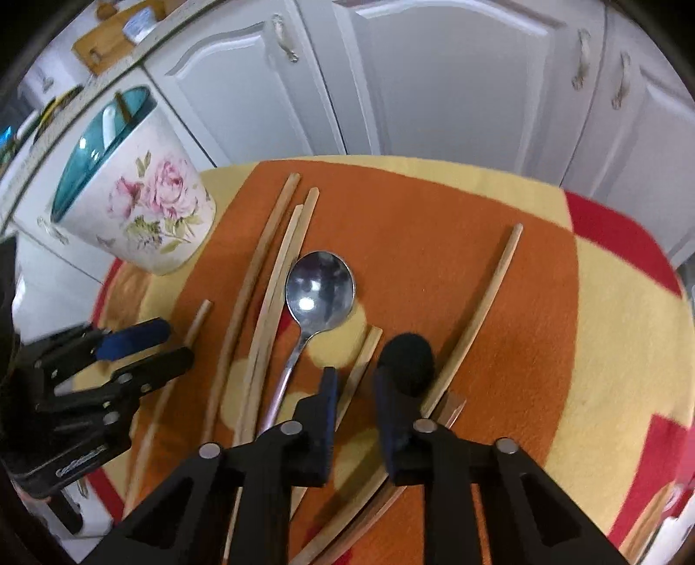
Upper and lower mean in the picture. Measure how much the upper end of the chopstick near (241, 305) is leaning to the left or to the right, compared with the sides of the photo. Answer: 19 deg right
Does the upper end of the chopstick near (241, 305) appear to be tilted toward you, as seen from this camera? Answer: no
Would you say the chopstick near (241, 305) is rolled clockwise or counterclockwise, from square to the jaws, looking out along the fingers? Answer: CW
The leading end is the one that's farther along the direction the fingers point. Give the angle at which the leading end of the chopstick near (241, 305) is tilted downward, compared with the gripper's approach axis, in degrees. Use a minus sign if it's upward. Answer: -57
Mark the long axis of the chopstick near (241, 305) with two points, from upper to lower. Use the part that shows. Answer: (296, 172) and (205, 443)
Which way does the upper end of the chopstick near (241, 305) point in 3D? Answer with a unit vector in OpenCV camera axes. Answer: (0.22, -0.90, 0.38)
